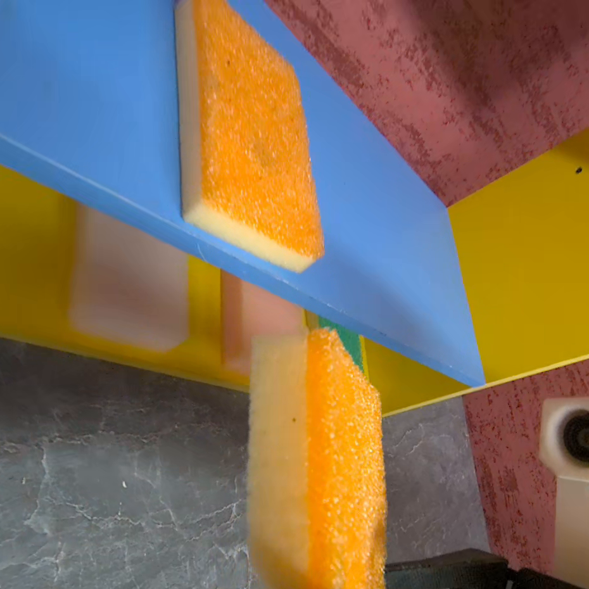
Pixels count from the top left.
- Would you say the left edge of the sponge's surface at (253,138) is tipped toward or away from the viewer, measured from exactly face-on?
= toward
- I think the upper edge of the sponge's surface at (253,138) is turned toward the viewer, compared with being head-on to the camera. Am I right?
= no
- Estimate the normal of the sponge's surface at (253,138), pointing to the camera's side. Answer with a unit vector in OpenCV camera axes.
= (0.71, -0.38, -0.59)
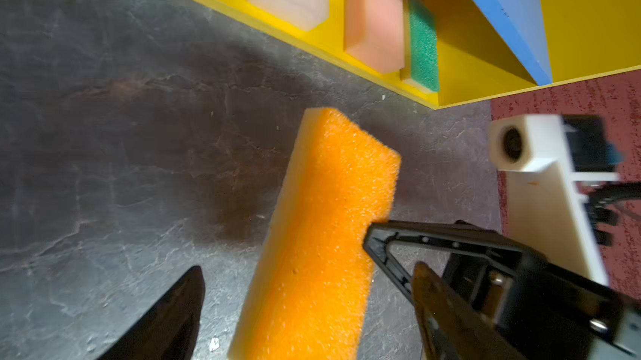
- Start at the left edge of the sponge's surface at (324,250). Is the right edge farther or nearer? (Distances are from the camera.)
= farther
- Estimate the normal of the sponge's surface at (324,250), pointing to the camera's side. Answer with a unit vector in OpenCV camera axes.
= (0.61, 0.10, -0.79)
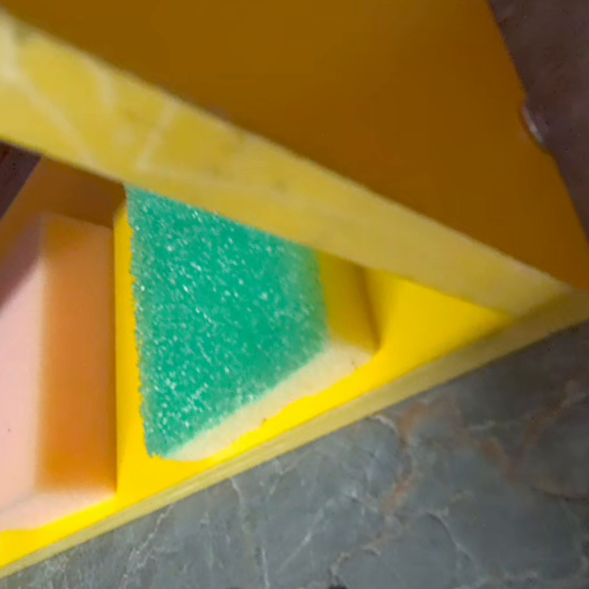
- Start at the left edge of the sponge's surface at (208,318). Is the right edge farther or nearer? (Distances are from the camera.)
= nearer
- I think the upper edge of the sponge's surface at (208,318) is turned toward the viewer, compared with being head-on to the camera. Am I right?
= no
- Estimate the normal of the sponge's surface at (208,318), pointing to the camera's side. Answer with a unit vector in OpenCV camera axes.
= (-0.73, -0.16, -0.67)
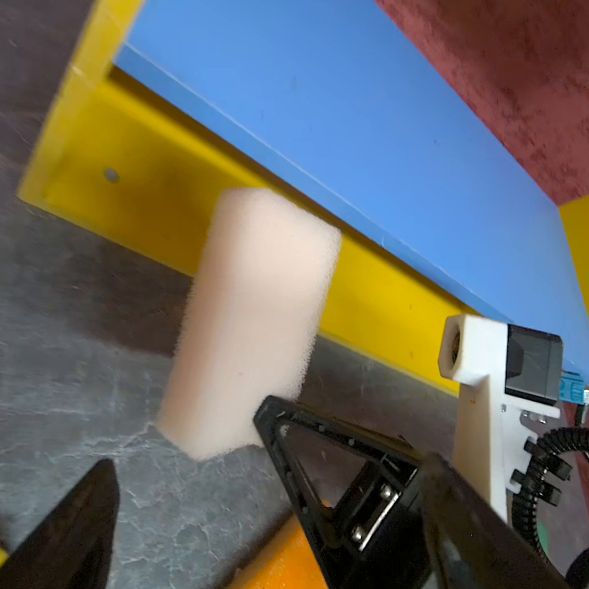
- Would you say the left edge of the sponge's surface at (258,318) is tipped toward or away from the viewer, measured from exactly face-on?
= toward
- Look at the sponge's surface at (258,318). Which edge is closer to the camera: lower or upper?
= upper
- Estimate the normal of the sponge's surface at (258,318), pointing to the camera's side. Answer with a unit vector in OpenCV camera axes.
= (0.64, 0.18, -0.74)
